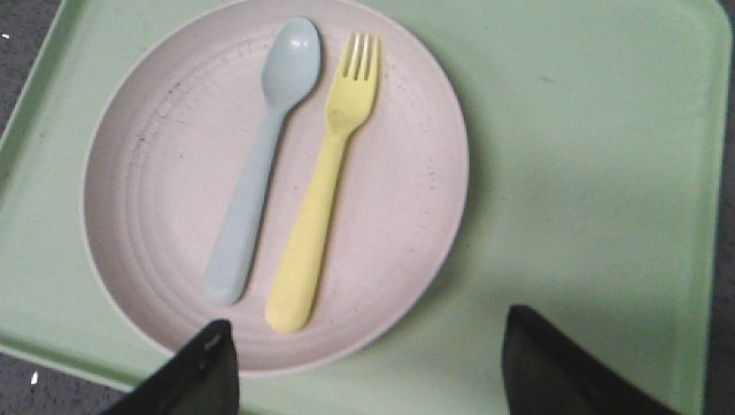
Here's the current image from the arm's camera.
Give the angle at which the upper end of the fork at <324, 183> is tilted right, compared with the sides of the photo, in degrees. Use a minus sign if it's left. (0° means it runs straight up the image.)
17
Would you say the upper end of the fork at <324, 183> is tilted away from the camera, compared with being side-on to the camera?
Yep.
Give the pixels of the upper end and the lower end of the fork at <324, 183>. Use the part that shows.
<370, 34> and <278, 332>
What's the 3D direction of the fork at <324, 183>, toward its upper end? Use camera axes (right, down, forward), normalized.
[0.26, -0.92, 0.28]
